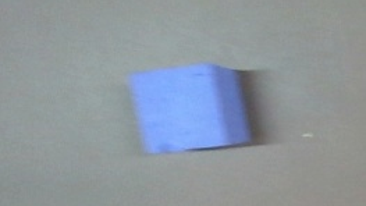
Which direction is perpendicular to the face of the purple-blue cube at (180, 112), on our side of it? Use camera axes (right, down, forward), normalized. (-0.38, 0.03, -0.92)
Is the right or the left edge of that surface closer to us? the right edge
